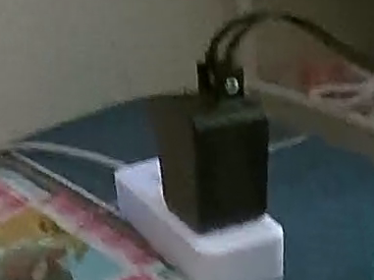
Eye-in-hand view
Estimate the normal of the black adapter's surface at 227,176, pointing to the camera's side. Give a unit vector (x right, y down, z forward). [0.37, 0.37, -0.85]
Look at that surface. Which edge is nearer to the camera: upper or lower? upper
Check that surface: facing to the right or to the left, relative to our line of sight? right
